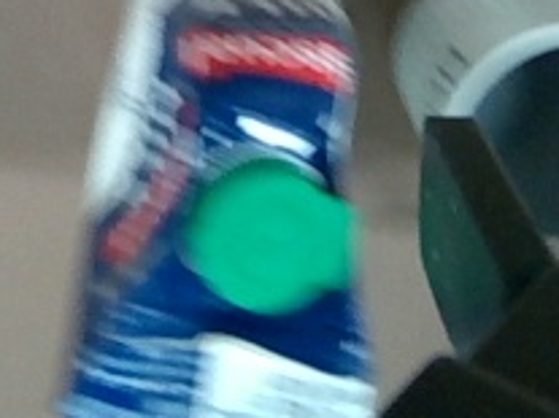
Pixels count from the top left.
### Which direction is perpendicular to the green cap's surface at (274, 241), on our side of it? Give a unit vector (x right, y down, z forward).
[0.05, 0.32, -0.95]

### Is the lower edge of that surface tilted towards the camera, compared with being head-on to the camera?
Nope

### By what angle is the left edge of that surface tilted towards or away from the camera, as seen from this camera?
Towards by 3°

